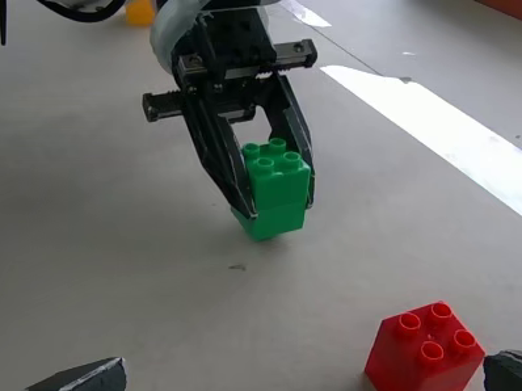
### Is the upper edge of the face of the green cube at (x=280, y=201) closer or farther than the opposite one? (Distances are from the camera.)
closer

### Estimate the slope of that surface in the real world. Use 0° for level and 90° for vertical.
85 degrees

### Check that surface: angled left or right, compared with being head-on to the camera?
right

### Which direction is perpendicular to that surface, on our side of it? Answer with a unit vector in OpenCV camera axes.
x=0.34, y=0.51, z=-0.79

